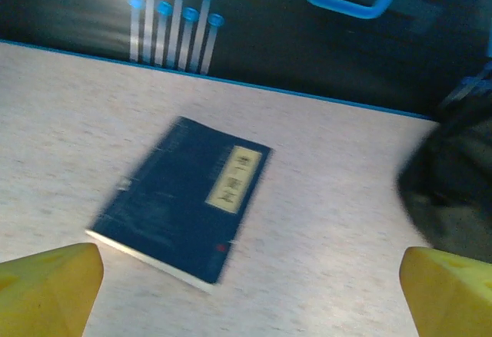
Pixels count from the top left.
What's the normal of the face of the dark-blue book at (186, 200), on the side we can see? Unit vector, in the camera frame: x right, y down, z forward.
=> [0.22, -0.61, -0.76]
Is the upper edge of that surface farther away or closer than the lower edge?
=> farther away
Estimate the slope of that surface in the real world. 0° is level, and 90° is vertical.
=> 4 degrees
